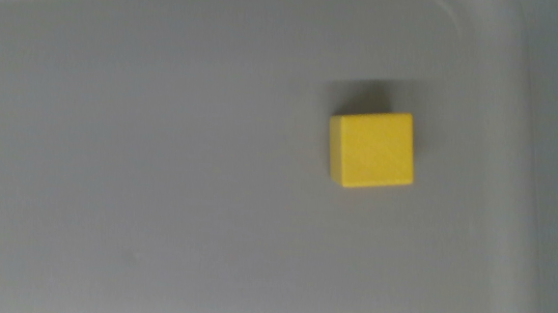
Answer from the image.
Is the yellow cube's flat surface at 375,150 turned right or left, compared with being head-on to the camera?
Right.

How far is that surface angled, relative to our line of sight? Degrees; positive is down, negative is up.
2

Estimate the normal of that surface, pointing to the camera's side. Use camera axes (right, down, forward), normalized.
x=0.08, y=0.04, z=-1.00

